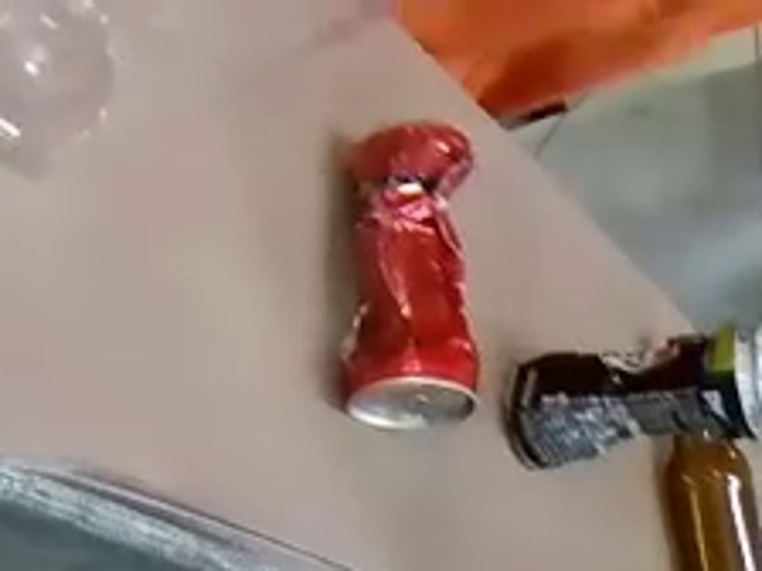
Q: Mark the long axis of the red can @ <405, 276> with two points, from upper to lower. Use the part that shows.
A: <395, 126> and <418, 427>
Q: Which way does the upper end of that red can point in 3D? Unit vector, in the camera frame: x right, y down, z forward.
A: [-0.09, -0.90, 0.42]
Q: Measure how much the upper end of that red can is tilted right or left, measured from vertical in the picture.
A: left by 4 degrees
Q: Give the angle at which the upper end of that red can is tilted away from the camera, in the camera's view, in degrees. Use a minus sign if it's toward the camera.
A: 25
